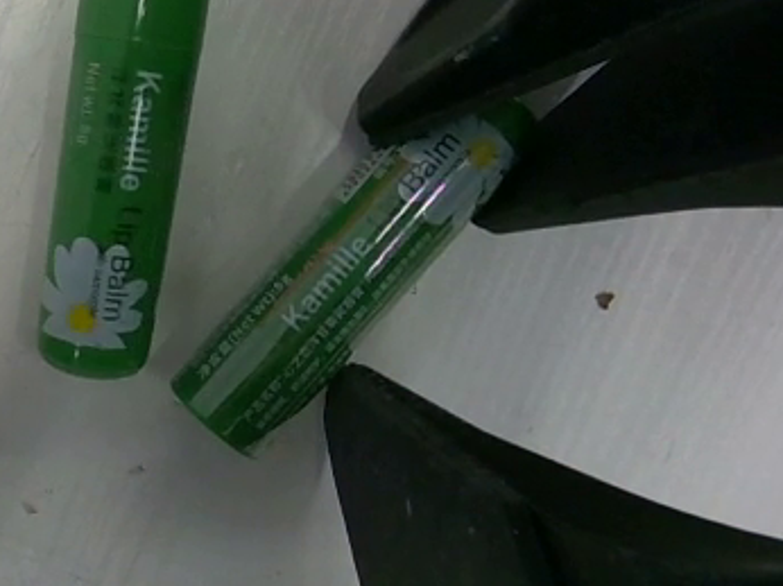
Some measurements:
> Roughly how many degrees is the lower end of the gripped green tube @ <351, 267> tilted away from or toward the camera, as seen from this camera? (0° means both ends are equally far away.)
toward by 2°
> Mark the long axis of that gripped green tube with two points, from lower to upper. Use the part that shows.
<208, 426> and <508, 93>
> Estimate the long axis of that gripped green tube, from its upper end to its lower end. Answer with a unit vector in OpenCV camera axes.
[-0.66, 0.75, -0.03]
